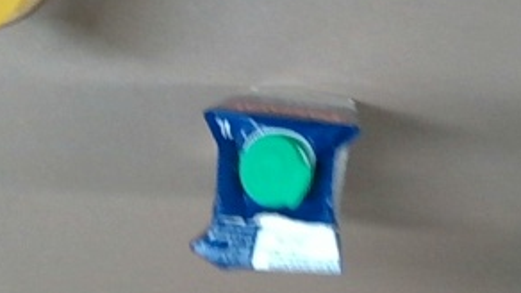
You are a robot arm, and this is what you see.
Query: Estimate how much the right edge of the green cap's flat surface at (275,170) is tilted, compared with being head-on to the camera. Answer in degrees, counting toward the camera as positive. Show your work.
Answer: Normal (right, down, forward): (-0.10, 0.00, -0.99)
Result: 5
